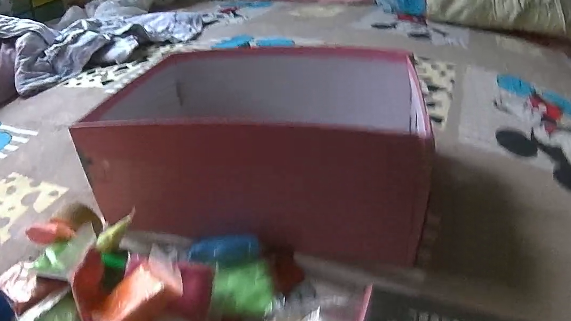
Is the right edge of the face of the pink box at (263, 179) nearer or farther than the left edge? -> nearer
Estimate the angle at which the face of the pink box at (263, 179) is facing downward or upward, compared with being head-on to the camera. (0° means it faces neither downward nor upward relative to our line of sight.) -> 33° down
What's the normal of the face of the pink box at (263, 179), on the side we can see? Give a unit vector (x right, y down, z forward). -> [-0.22, 0.49, -0.84]
